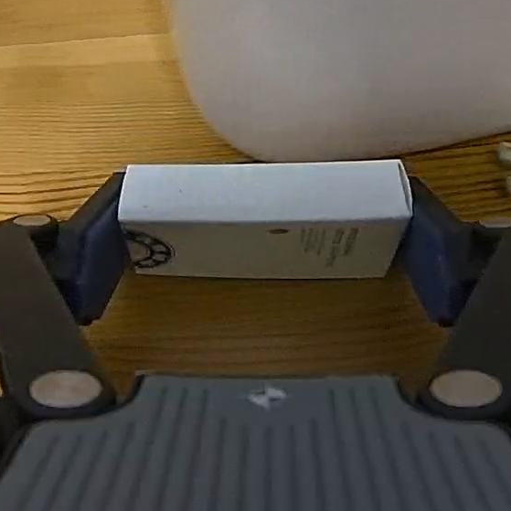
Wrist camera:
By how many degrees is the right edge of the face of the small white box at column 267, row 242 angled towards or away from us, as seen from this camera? 1° away
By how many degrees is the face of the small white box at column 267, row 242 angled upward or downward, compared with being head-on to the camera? 59° down
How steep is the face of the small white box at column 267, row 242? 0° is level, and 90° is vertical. 86°
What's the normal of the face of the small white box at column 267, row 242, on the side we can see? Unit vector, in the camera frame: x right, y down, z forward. x=0.00, y=0.87, z=-0.50
